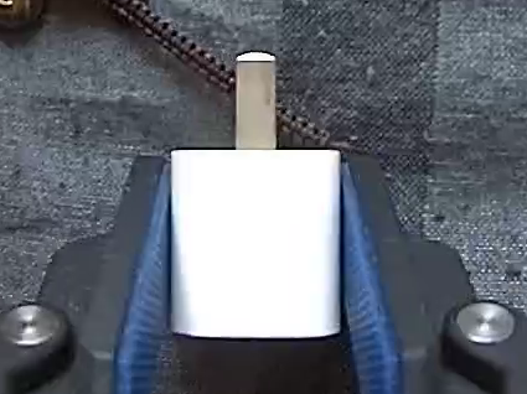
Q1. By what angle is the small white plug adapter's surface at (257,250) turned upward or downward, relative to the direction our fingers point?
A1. upward by 30°

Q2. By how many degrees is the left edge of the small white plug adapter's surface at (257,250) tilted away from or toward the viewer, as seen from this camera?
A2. 0°

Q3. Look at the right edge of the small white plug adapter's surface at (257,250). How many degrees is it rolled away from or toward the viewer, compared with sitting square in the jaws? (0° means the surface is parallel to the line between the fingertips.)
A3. 0°

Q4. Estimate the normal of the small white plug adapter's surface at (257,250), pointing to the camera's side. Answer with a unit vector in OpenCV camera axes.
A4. x=0.00, y=0.02, z=-1.00

